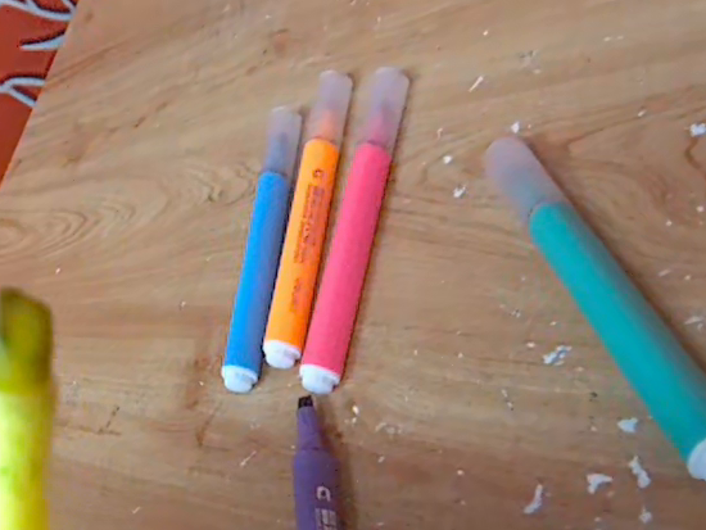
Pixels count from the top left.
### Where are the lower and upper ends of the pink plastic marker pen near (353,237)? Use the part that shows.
(315,393) and (393,69)

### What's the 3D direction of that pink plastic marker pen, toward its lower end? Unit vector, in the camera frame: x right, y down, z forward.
[-0.21, 0.86, -0.46]

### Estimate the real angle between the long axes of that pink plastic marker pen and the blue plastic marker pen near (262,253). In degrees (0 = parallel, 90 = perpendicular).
7°

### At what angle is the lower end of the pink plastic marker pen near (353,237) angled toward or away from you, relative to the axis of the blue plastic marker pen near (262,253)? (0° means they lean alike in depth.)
Away by 5°

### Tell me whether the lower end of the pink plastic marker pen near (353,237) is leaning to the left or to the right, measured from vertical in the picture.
Left

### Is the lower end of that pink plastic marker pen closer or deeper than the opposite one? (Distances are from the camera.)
Closer

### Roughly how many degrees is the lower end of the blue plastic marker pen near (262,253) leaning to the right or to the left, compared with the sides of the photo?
Left by 11°

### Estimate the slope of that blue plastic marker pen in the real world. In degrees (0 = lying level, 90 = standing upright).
1°

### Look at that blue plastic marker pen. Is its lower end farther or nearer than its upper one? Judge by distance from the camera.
Nearer

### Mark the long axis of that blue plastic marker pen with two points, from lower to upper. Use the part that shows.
(235,392) and (291,108)

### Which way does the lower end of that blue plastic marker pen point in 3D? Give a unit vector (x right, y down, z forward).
[-0.12, 0.83, -0.54]

